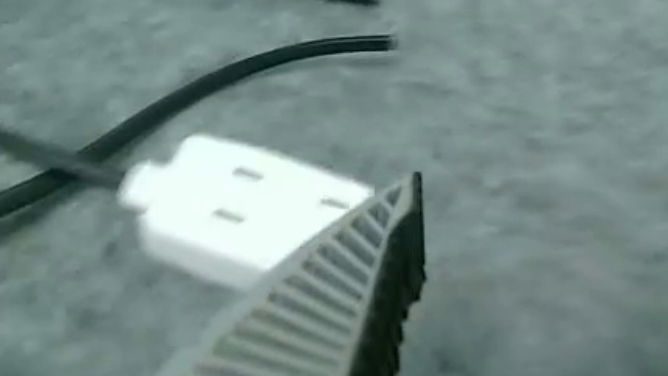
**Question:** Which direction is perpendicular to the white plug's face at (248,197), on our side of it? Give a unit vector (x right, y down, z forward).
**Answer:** [0.12, -0.44, -0.89]

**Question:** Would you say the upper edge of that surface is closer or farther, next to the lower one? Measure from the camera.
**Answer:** Farther.

